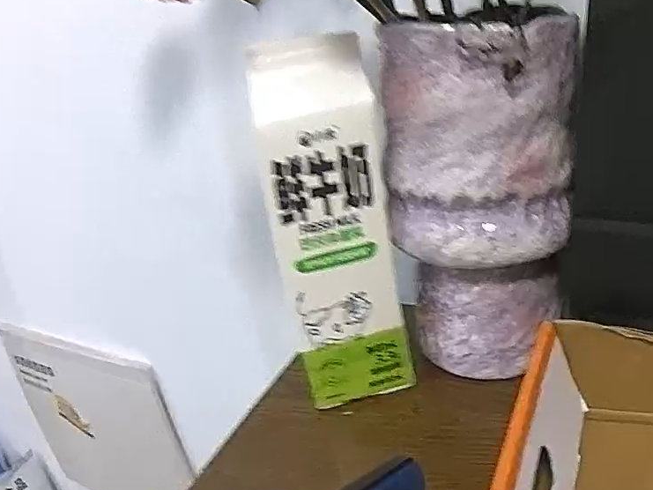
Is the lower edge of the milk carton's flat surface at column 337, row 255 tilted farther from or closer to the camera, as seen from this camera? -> Farther
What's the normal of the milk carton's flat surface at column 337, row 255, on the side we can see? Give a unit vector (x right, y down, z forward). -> x=0.11, y=0.36, z=-0.92
